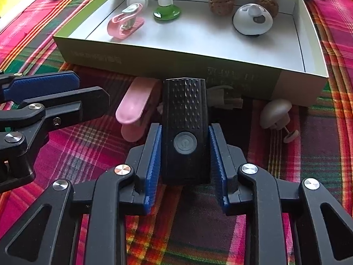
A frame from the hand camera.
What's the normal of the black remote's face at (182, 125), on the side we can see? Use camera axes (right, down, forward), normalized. [-0.07, -0.27, -0.96]
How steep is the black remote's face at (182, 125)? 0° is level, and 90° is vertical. 11°
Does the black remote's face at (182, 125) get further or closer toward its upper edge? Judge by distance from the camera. further
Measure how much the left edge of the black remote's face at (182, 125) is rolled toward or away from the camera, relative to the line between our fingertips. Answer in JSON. {"direction": "away", "degrees": 3}
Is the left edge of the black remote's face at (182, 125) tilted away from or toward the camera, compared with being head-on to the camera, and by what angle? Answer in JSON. {"direction": "away", "degrees": 3}
